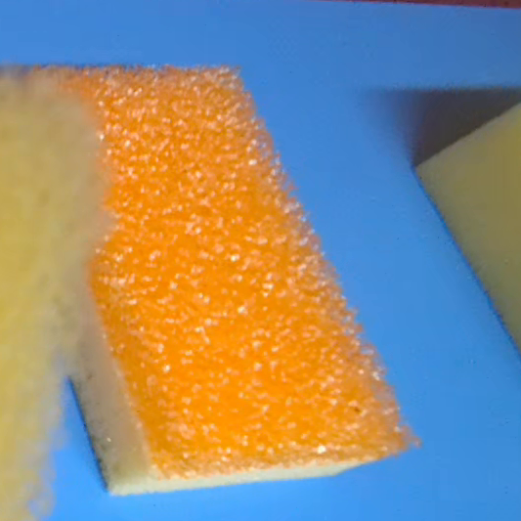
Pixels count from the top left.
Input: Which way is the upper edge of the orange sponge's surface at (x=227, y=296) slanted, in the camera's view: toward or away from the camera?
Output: Away from the camera.
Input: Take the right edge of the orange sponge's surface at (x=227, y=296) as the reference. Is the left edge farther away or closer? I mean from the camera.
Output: Closer.
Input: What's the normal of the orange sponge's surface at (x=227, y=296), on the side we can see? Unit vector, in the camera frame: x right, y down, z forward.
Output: [0.68, -0.46, -0.57]
